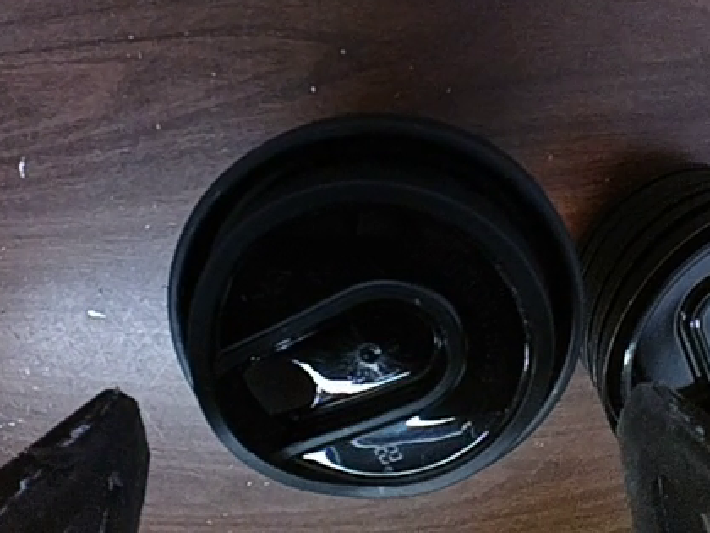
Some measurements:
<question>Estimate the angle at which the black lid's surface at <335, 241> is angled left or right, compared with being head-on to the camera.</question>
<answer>Left by 7 degrees.</answer>
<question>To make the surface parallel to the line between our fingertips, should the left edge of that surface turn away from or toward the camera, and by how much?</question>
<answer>Turn it toward the camera by 3 degrees.</answer>
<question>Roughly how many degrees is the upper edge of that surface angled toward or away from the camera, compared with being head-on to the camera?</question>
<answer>Toward by 18 degrees.</answer>
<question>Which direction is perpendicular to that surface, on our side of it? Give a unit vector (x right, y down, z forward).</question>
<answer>x=-0.09, y=0.35, z=-0.93</answer>
